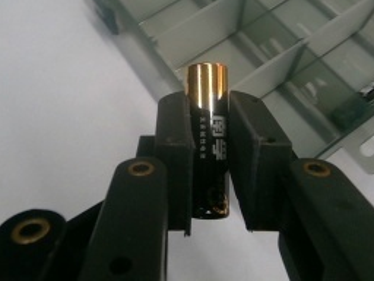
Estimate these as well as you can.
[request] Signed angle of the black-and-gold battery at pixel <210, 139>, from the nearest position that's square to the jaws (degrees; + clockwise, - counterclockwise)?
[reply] -1
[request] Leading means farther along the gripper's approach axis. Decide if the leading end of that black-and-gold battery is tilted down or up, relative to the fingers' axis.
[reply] Up.
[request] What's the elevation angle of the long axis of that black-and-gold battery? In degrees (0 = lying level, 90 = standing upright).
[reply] 10 degrees.
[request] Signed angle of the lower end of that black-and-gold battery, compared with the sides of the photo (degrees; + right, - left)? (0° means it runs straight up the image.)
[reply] 2
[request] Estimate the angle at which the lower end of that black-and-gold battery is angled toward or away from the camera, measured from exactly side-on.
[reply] 8 degrees toward.
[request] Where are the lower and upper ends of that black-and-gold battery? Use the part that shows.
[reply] <212, 219> and <207, 63>
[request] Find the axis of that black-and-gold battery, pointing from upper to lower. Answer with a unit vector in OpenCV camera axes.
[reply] x=0.01, y=0.99, z=-0.12
